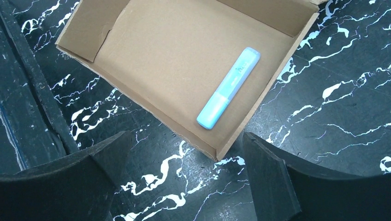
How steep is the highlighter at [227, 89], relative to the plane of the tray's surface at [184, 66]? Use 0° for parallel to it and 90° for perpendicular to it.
2°.
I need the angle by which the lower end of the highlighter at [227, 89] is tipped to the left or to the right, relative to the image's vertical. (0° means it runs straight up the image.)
Left by 34°.
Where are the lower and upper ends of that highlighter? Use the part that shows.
[202, 126] and [254, 49]
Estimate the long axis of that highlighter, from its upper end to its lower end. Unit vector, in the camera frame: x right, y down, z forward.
(-0.56, 0.83, -0.03)
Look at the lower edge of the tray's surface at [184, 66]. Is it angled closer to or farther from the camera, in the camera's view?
Closer.
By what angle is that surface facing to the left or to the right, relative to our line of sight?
Left by 15°.
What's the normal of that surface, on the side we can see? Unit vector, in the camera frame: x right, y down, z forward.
(-0.20, -0.12, -0.97)
